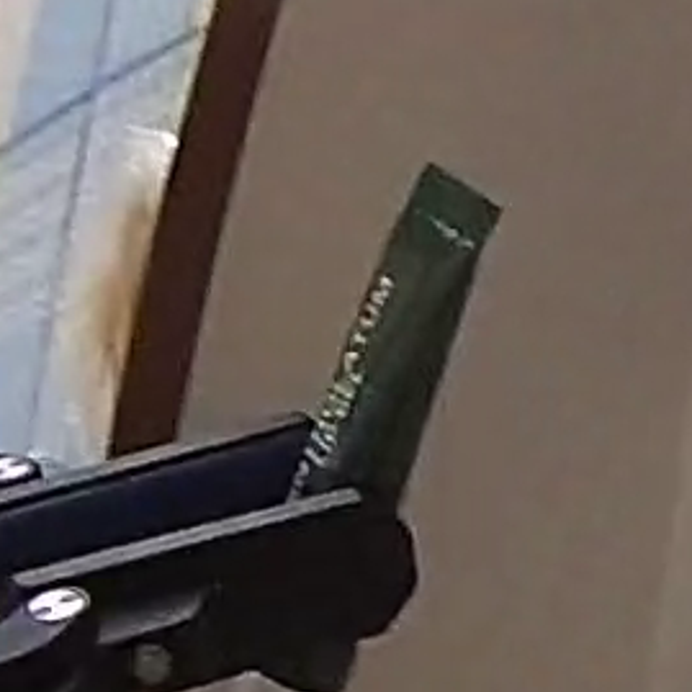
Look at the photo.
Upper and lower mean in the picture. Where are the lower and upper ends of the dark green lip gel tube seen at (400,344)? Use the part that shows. (343,513) and (462,176)
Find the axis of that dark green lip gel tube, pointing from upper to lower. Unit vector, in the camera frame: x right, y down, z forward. (-0.35, 0.93, 0.04)
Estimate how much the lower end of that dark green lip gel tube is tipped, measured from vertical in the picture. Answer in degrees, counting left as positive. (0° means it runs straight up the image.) 20
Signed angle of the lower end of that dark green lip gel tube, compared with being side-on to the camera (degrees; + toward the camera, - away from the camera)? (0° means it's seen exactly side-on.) -1
